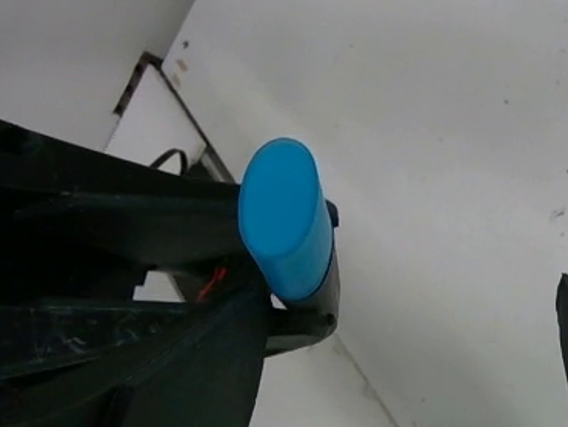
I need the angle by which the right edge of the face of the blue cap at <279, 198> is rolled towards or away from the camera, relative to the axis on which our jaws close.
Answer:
0 degrees
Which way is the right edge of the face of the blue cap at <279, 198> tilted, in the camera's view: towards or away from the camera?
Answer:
Towards
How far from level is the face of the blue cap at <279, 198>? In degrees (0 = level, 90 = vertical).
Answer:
38 degrees
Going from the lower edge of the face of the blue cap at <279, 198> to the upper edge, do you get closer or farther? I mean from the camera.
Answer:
Farther
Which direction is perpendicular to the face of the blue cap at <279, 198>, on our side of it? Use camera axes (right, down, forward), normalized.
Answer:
x=-0.24, y=-0.33, z=-0.91
